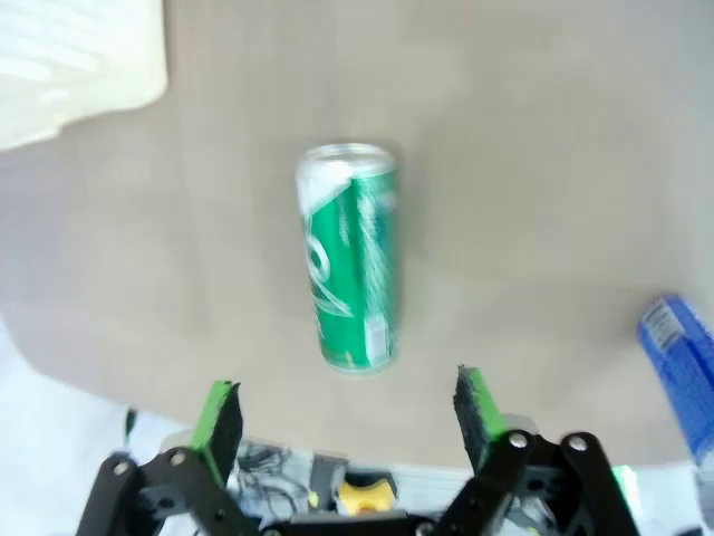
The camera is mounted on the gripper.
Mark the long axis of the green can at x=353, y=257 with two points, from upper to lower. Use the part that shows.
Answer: x=343, y=143 and x=363, y=371
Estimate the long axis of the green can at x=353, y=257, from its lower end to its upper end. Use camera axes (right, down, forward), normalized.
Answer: (-0.07, -0.88, -0.47)
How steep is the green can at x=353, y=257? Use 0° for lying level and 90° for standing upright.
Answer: 1°
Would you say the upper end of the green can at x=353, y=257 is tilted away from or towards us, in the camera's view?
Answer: towards
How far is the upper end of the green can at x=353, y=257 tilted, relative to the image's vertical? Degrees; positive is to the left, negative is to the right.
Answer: 5
